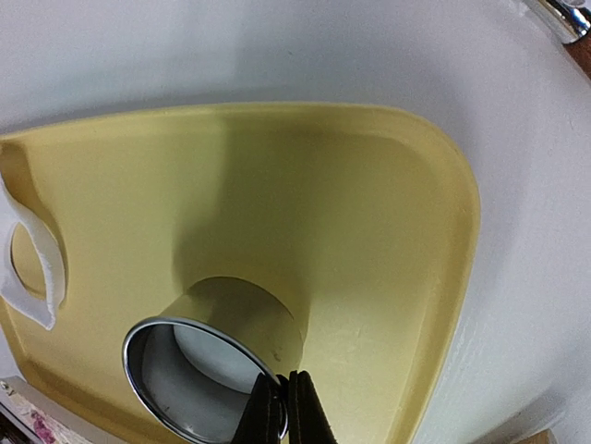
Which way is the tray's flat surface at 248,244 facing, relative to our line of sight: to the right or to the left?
To the left.
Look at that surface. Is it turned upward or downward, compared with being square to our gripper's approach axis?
Upward.
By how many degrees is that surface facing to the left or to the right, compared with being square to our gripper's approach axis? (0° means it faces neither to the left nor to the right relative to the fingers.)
To the left by 13 degrees.
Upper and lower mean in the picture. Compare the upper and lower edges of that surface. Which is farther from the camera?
The lower edge.
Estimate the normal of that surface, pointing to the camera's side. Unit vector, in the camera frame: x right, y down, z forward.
x=-0.20, y=0.25, z=-0.95
